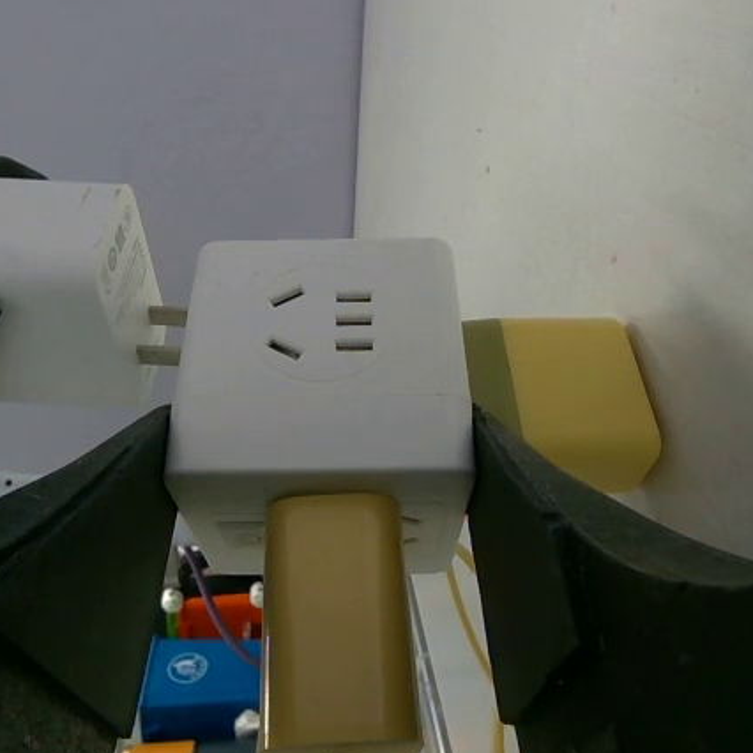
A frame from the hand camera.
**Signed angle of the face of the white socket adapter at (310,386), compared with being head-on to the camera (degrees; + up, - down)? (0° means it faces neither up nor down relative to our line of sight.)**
31

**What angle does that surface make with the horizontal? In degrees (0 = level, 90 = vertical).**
86°.

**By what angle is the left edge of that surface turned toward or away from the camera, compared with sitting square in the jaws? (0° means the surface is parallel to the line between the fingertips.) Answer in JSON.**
{"direction": "toward", "degrees": 2}

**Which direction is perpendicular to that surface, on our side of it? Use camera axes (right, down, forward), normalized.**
x=0.05, y=-0.53, z=-0.85

